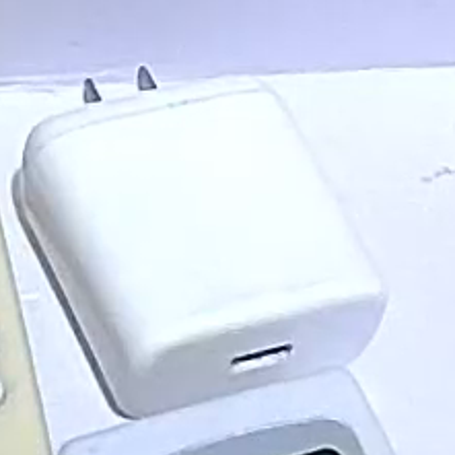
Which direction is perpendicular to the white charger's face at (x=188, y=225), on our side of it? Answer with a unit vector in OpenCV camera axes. (0.18, -0.56, -0.81)
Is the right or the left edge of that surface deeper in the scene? Right
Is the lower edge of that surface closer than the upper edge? Yes
